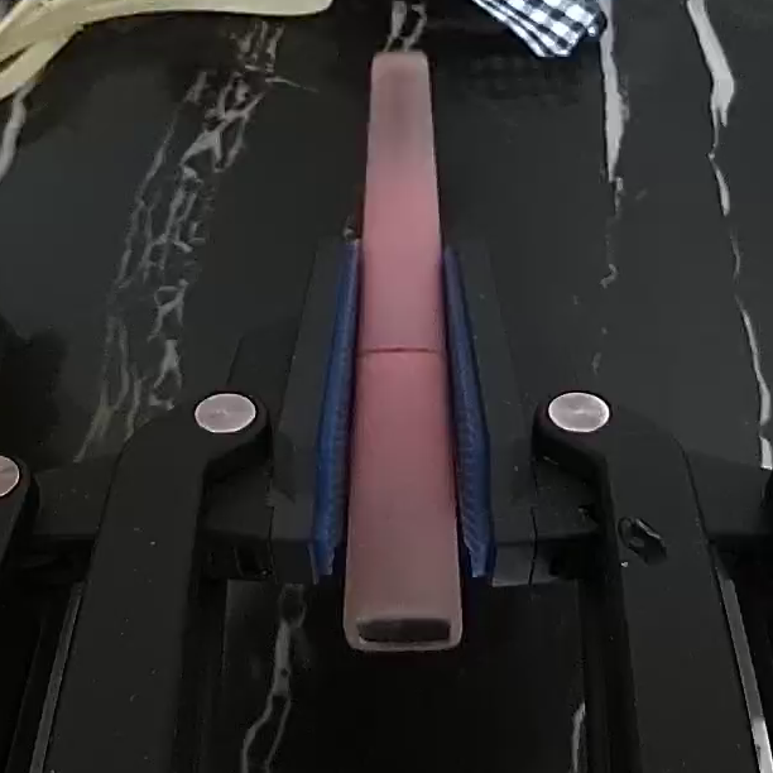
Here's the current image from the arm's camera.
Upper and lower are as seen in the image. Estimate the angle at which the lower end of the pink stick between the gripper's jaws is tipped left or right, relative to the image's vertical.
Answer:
0 degrees
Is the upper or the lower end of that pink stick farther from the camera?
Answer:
upper
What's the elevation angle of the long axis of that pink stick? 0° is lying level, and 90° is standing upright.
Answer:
24 degrees
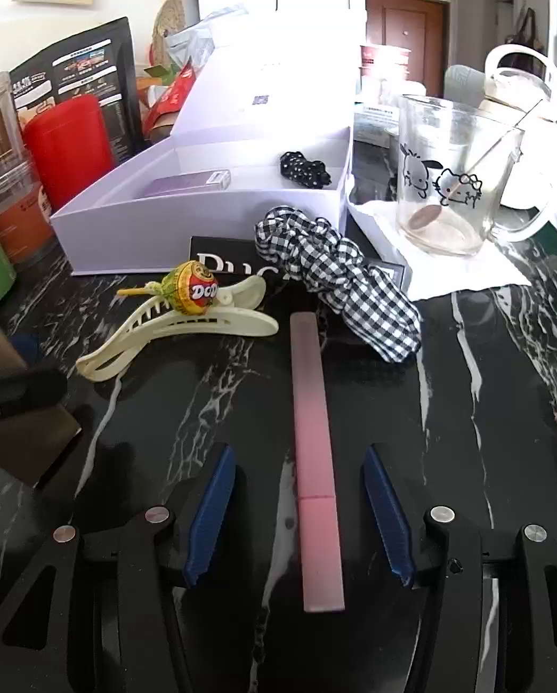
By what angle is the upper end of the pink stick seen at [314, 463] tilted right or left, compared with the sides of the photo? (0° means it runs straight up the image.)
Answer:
left by 4 degrees
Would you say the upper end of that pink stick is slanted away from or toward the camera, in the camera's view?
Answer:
away
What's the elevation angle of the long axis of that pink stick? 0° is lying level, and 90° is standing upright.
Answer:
0 degrees
